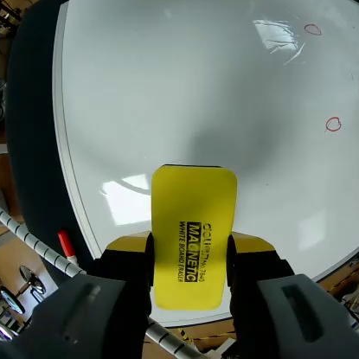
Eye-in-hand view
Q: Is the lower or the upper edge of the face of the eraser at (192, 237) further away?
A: The lower edge.
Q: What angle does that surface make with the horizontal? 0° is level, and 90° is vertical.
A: 6°.
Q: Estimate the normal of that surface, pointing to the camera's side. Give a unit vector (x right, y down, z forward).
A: x=-0.05, y=0.09, z=-1.00
